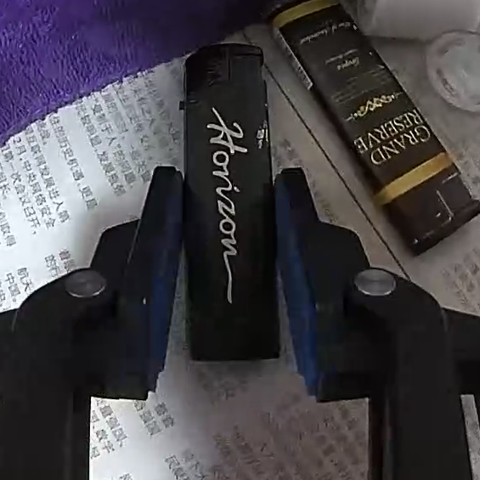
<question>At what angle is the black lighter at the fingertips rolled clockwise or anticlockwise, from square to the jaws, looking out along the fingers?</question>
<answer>Anticlockwise by 2 degrees</answer>
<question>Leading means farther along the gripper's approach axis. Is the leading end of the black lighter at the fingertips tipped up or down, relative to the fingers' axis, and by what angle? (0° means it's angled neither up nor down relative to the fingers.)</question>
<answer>Up by 47 degrees</answer>
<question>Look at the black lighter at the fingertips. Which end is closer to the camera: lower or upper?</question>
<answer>The lower end</answer>
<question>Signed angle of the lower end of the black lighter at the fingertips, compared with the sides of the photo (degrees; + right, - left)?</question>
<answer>1</answer>
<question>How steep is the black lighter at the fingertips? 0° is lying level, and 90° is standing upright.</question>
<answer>3 degrees</answer>
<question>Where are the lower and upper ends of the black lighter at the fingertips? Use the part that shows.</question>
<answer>(233, 360) and (226, 44)</answer>
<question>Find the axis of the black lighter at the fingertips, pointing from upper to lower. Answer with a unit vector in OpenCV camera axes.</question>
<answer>x=0.03, y=0.99, z=-0.11</answer>
